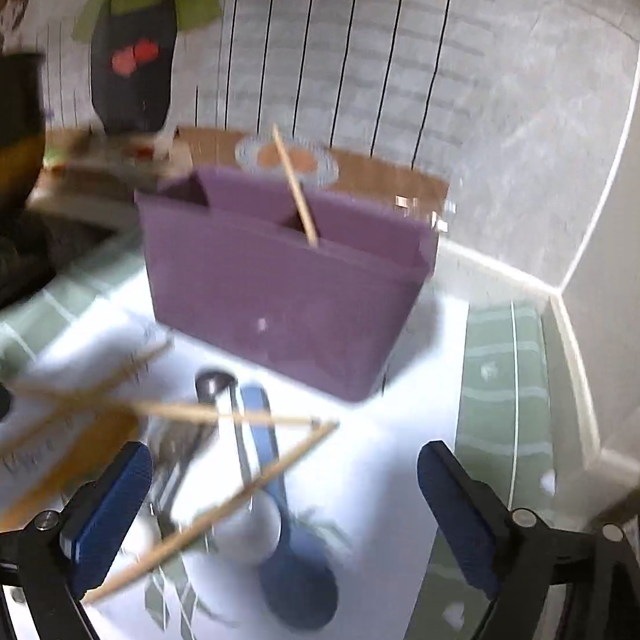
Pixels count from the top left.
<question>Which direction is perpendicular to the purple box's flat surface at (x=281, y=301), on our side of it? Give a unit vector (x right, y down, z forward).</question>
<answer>[-0.33, 0.54, -0.78]</answer>
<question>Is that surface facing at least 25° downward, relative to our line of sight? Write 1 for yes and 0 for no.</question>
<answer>1</answer>
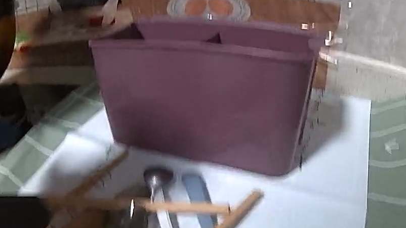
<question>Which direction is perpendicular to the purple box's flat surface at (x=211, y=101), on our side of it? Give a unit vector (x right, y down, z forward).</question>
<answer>[-0.41, 0.47, -0.79]</answer>
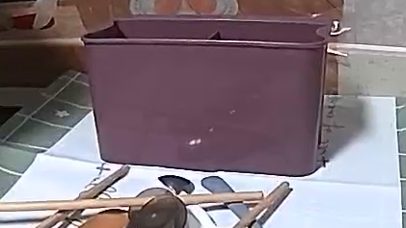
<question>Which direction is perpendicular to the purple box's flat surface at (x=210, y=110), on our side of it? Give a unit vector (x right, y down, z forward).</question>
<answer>[-0.25, 0.37, -0.90]</answer>
